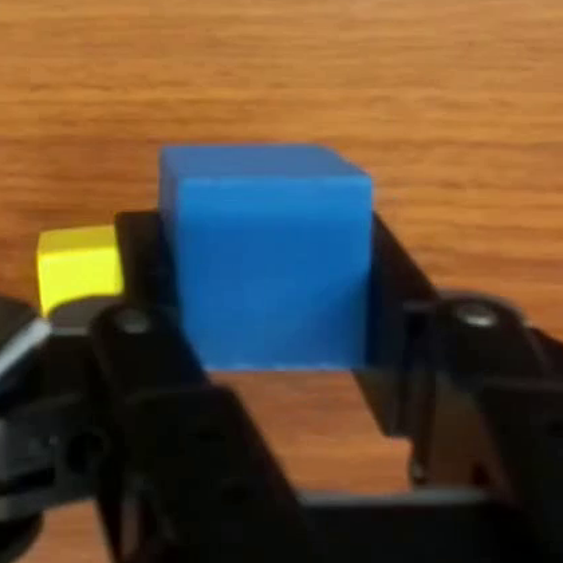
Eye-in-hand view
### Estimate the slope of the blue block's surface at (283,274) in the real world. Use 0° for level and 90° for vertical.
5°.

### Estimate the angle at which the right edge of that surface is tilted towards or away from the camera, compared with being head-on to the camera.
10° away.

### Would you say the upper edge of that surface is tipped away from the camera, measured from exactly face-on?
No.

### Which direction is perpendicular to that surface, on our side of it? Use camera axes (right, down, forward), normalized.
[0.16, 0.33, -0.93]

